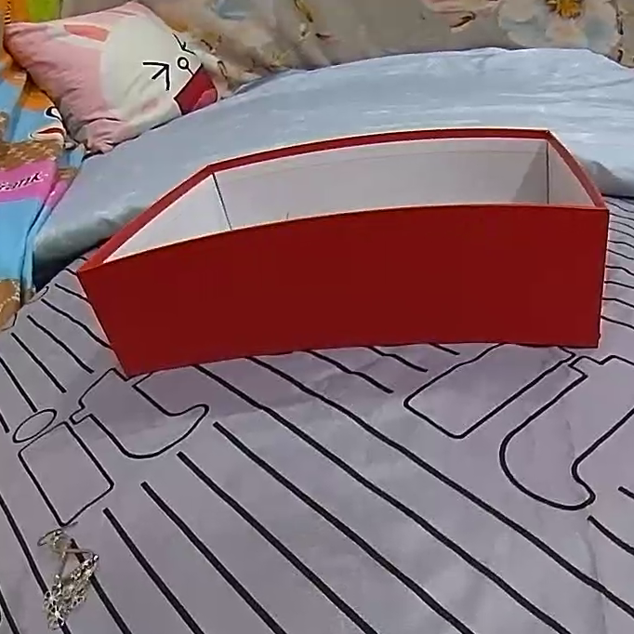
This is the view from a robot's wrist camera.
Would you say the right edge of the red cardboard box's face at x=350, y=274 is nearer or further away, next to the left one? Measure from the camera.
Nearer.
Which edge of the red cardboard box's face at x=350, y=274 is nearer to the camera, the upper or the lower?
Upper.
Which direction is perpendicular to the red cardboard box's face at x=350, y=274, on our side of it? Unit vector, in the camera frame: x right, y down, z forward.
[-0.18, 0.52, -0.83]
